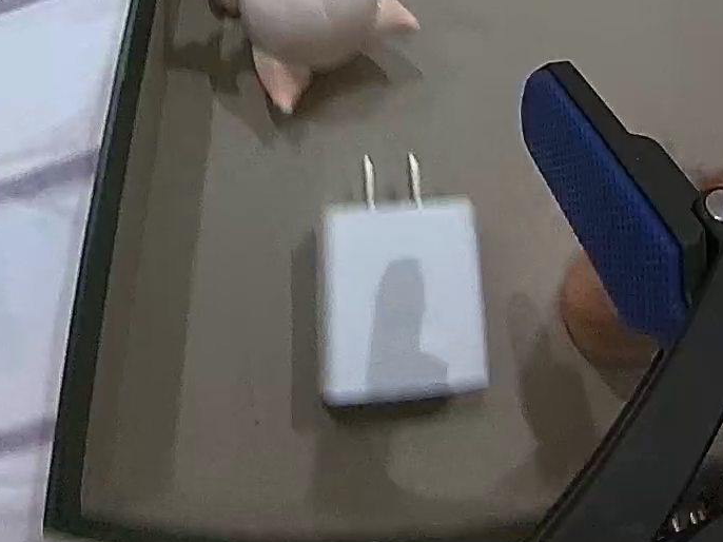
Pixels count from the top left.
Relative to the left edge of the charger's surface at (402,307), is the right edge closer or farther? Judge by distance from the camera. Farther.
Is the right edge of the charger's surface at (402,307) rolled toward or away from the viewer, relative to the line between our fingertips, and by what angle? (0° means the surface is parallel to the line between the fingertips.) Toward by 1 degree.
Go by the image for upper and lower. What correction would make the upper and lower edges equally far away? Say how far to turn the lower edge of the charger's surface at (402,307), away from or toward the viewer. Turn it away from the viewer by 3 degrees.
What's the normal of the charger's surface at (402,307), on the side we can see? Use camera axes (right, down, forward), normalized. [0.16, -0.11, -0.98]
